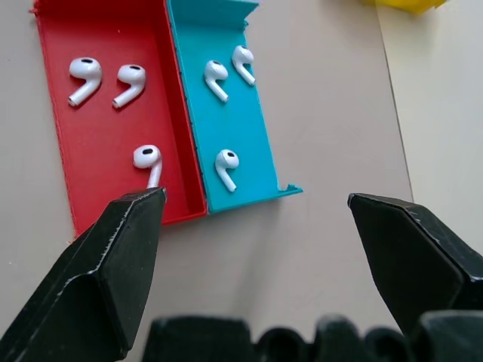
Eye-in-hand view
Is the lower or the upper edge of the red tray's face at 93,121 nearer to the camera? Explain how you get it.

Normal (right, down, forward): (0.45, -0.16, -0.88)
Result: lower

